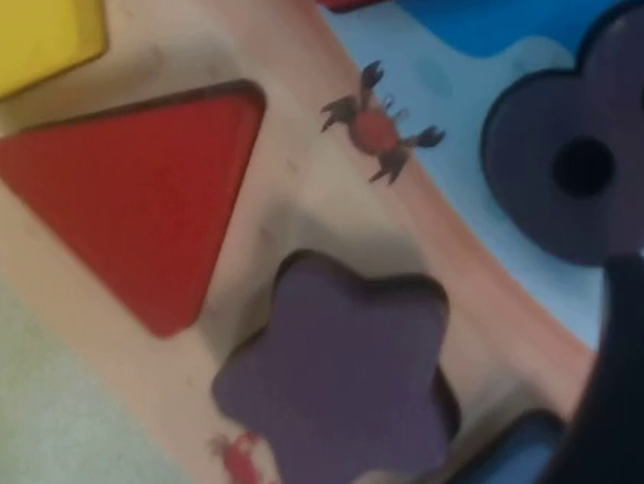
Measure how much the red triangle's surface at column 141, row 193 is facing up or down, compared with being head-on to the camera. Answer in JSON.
{"direction": "down", "degrees": 12}
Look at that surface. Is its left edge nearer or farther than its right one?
farther
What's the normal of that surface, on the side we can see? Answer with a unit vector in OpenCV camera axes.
[-0.18, 0.25, -0.95]
